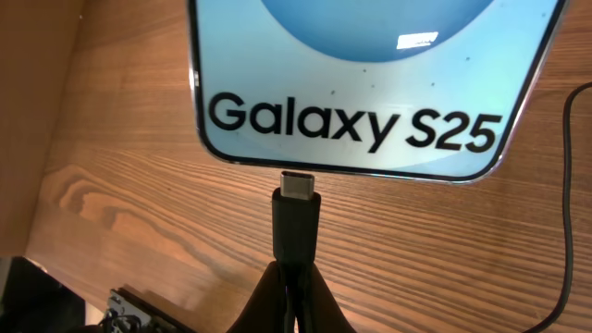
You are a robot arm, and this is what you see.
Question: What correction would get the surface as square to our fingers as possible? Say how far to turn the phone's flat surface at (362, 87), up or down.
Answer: 0°

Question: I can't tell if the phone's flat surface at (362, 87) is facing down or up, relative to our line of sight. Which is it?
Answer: down

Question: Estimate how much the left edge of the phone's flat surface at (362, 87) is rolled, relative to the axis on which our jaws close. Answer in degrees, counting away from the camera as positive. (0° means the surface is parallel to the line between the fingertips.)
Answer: 5

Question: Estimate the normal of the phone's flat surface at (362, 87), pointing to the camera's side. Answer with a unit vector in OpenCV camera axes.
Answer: (-0.09, 0.41, -0.91)

